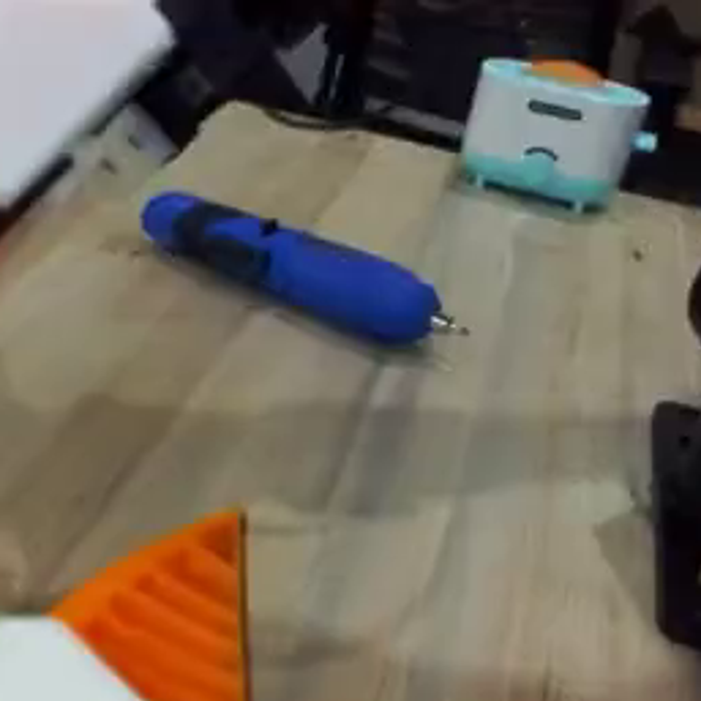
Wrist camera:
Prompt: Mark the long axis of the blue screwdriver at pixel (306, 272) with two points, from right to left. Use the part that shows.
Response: (467, 332) and (144, 210)

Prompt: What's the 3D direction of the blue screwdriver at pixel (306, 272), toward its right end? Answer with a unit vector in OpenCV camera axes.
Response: [0.87, 0.35, -0.34]

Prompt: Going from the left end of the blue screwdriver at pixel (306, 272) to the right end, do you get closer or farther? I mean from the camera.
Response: closer

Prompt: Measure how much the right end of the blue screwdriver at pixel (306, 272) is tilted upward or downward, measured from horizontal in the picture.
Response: down by 21°

